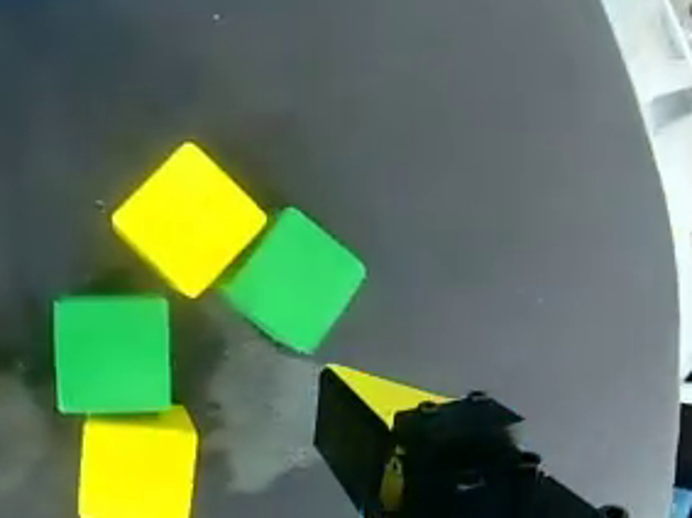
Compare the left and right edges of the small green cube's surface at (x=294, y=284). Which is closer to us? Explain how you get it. Normal (right, down, forward): (0.38, 0.03, -0.92)
Result: The left edge.
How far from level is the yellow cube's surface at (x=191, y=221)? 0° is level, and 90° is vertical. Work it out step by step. Normal (right, down, forward): (0.38, 0.09, -0.92)
Up: (0.38, -0.03, -0.92)
Result: 7 deg.
